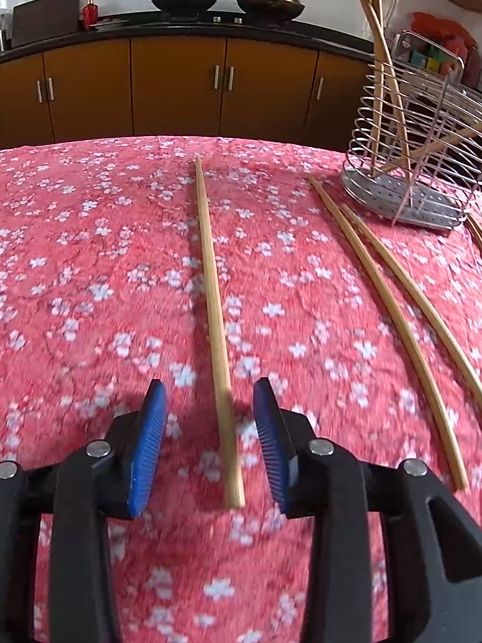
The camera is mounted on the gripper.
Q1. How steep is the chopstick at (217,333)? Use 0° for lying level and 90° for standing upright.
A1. 1°

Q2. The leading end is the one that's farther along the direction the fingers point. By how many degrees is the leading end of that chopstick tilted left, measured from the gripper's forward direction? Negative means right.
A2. 5

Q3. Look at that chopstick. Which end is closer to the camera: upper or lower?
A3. the lower end

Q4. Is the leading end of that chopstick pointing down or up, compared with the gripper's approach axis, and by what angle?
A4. 37° up

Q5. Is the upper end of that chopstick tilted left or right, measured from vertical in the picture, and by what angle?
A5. 6° left

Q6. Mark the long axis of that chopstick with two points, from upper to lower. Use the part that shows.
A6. (197,157) and (235,509)

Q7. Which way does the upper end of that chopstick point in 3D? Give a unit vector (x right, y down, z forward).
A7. [-0.13, -0.81, 0.57]

